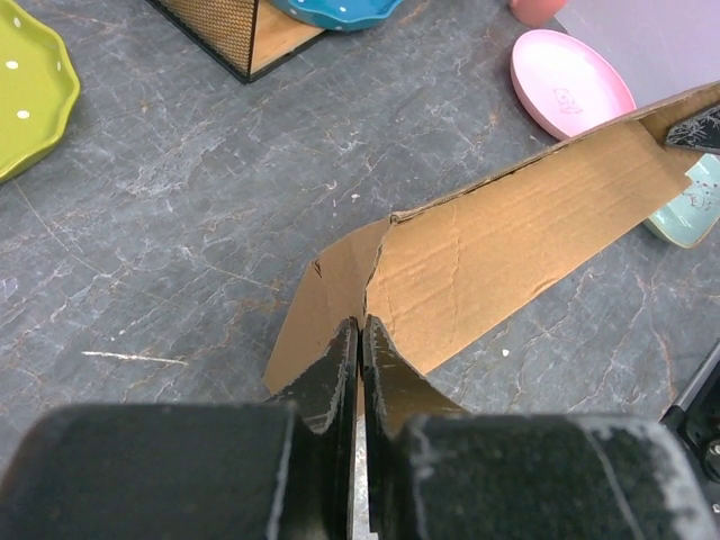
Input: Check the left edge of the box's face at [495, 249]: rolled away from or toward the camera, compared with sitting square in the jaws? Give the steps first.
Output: Normal (right, down, forward): [0.33, -0.32, -0.89]
Line between the fingertips: [1.00, -0.01, -0.02]
Result: Toward the camera
